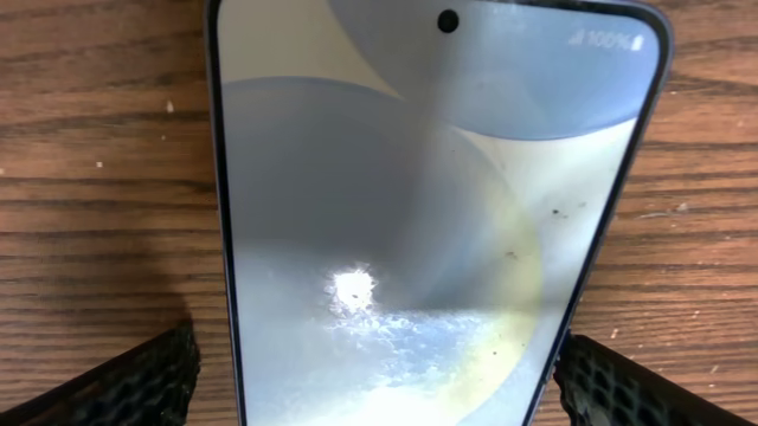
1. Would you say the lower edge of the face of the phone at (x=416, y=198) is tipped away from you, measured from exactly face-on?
yes
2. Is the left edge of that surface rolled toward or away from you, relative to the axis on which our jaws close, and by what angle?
toward by 2 degrees
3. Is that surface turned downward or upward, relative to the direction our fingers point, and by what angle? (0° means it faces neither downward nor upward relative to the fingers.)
up by 2 degrees
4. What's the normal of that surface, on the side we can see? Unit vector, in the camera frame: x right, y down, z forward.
(0.03, 0.40, -0.91)
